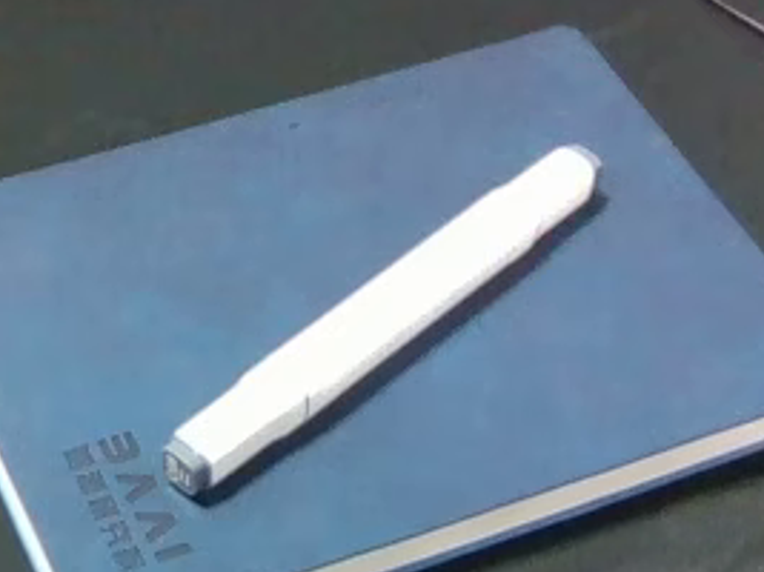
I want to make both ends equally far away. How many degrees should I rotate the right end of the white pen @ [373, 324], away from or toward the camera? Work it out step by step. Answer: Ends: right [596, 156]; left [168, 479]
Axis, left to right (right, down, forward): (0.65, -0.47, 0.60)
Result: turn it 37 degrees toward the camera
